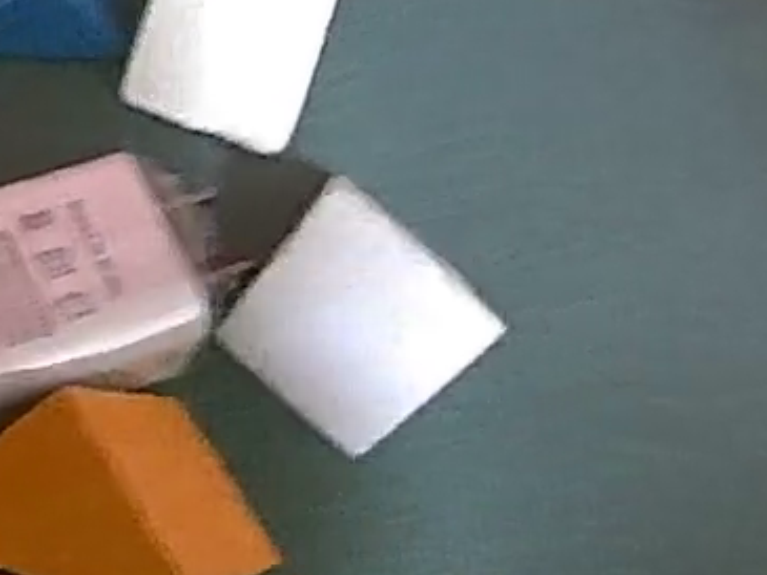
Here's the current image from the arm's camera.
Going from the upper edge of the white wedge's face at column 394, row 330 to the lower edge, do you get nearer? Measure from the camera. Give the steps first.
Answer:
Normal (right, down, forward): (-0.35, 0.63, -0.69)
Result: no
